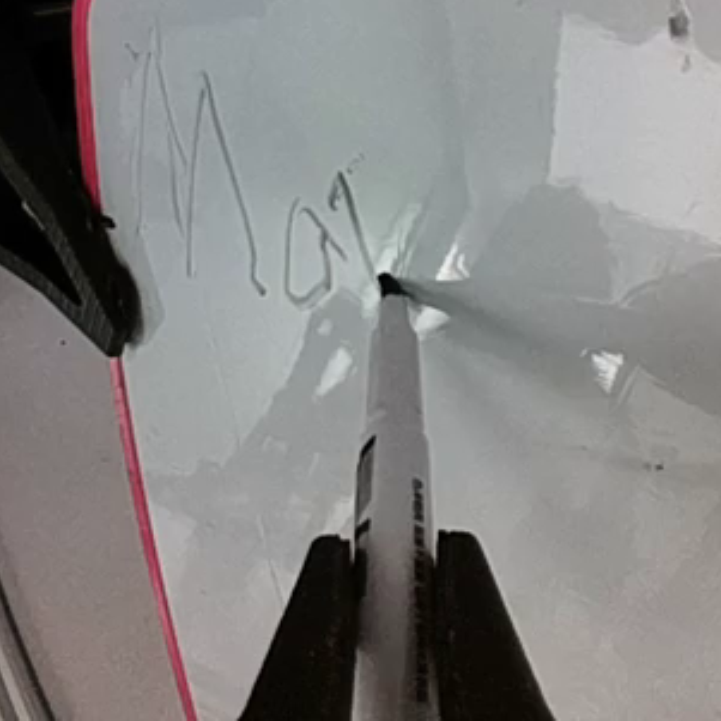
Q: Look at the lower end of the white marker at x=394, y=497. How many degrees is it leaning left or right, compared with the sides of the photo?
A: 0°
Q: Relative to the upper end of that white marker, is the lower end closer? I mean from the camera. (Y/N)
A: Y
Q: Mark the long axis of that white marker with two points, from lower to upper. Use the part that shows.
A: x=394, y=720 and x=394, y=274
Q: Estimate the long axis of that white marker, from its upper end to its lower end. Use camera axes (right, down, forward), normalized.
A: [-0.04, 0.60, -0.80]
